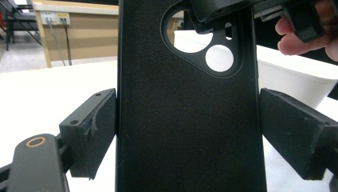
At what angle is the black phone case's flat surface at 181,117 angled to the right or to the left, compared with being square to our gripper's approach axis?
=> 0°
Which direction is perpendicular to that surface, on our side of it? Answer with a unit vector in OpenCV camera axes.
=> x=0.00, y=-0.12, z=-0.99
